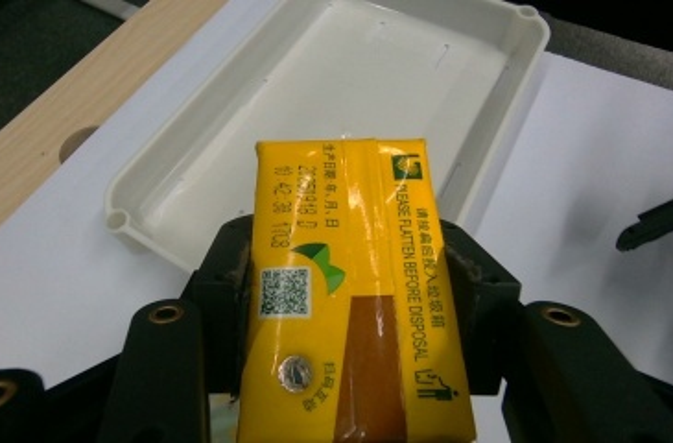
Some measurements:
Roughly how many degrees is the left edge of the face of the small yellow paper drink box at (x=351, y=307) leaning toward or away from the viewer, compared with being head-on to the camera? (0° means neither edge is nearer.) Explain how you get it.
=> Normal (right, down, forward): (0.09, -0.43, -0.90)
Result: Toward the viewer by 7 deg
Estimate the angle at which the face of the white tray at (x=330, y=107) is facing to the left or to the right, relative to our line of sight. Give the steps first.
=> Normal (right, down, forward): (0.05, -0.42, -0.91)
Result: To the right by 2 deg
